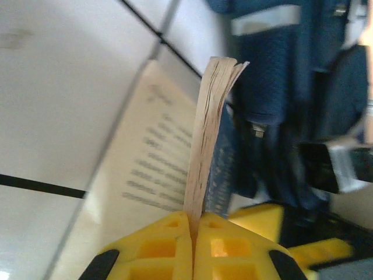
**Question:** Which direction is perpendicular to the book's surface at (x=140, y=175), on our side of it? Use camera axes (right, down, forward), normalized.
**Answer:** [0.75, 0.10, -0.66]

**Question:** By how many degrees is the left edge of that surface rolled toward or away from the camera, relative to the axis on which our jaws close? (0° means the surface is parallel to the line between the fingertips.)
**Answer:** Toward by 49 deg.

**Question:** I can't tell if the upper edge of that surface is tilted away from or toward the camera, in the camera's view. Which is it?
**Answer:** Toward.

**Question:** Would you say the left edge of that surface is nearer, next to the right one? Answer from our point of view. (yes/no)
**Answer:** Yes.

